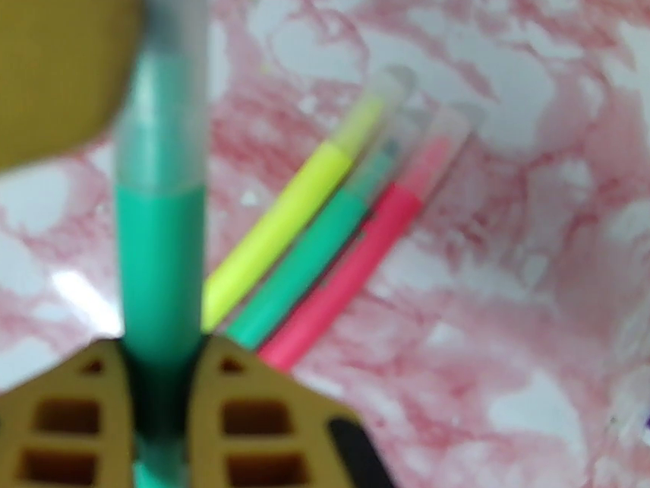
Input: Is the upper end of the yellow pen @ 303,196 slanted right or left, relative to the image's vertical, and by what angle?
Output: 39° right
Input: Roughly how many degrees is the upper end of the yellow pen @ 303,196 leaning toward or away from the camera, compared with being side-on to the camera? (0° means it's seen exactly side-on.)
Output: 2° away
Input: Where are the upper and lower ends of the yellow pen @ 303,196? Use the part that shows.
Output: 402,64 and 194,322
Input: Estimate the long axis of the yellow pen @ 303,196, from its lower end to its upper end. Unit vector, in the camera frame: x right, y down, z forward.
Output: [0.64, -0.77, -0.01]
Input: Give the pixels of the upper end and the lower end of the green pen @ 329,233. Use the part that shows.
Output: 413,117 and 236,343
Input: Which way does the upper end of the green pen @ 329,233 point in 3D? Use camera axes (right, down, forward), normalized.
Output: [0.62, -0.78, -0.03]
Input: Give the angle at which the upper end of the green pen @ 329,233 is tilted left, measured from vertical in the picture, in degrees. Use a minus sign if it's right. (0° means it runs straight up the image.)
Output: -38
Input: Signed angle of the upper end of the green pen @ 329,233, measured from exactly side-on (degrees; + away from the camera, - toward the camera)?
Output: -1
